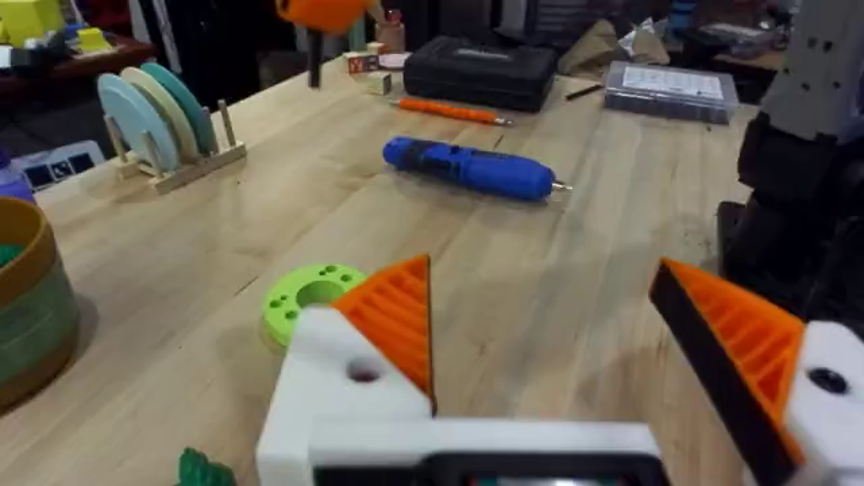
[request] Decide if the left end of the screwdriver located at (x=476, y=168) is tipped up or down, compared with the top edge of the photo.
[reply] Up.
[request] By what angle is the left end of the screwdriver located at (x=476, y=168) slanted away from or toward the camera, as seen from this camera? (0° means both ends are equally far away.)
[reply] 20 degrees away.
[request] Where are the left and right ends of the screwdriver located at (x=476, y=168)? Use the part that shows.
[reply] (x=383, y=148) and (x=571, y=189)
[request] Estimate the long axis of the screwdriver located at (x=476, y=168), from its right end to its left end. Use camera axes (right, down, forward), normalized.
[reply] [-0.89, -0.26, 0.37]
